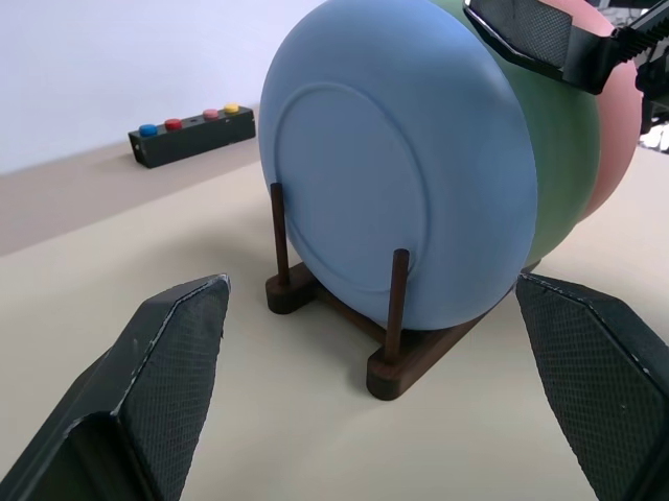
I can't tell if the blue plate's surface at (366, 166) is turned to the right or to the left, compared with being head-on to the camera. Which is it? Left.
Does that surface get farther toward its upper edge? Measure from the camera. No.
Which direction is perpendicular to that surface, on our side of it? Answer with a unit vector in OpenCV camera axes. [-0.72, 0.39, -0.58]
